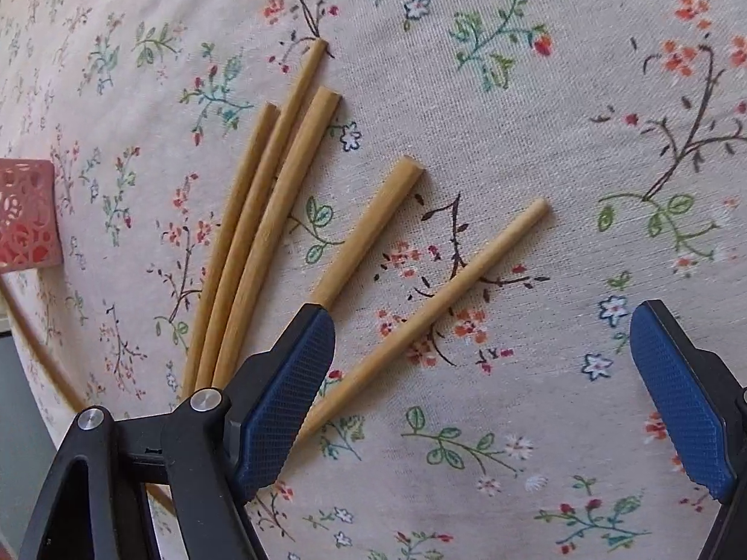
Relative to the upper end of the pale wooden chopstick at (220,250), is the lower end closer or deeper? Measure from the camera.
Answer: Deeper
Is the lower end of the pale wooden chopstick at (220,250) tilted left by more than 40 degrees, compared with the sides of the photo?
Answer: Nope
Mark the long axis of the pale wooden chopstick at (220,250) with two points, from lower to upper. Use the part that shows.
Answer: (186,401) and (273,104)
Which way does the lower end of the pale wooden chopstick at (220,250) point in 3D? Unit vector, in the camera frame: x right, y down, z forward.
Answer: (-0.39, 0.84, 0.38)
